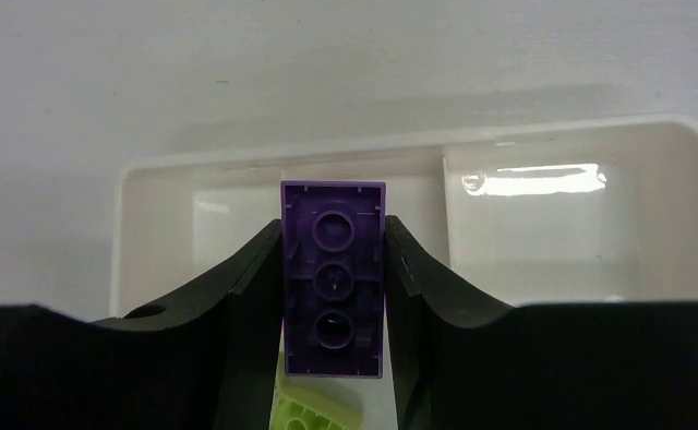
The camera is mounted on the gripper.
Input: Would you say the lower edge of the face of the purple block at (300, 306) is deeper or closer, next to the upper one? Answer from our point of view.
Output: Deeper.
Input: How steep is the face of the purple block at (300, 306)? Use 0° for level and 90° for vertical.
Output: 16 degrees.
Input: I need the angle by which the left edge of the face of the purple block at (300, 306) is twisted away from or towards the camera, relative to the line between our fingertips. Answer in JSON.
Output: {"direction": "none", "degrees": 0}
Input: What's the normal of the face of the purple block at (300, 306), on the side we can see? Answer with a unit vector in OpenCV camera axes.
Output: x=-0.01, y=0.12, z=-0.99
